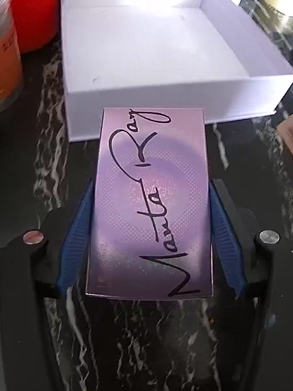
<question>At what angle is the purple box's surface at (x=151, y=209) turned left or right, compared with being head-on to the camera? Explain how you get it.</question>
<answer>Normal (right, down, forward): x=0.01, y=-0.25, z=-0.97
Result: Right by 2 degrees.</answer>
